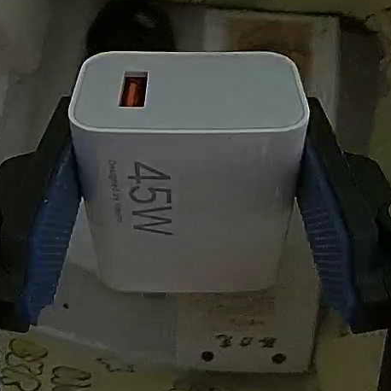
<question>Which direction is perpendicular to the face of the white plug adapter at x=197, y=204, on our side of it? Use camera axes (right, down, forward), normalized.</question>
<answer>[-0.01, 0.77, -0.64]</answer>
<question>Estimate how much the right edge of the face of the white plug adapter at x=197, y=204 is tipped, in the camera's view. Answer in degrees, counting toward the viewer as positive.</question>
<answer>0</answer>
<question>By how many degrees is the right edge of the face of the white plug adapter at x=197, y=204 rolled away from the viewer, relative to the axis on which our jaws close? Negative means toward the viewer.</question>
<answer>-1</answer>
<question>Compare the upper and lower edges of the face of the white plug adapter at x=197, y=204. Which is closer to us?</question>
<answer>the upper edge</answer>
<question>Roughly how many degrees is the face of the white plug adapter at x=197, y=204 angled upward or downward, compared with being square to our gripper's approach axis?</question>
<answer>downward by 12°</answer>
